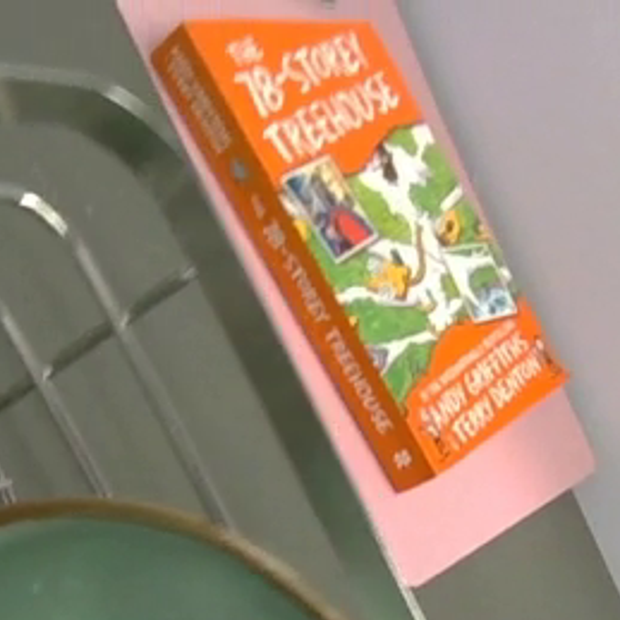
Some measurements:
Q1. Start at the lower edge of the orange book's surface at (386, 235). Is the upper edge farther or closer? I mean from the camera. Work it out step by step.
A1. Normal (right, down, forward): [0.63, -0.45, -0.64]
Result: Farther

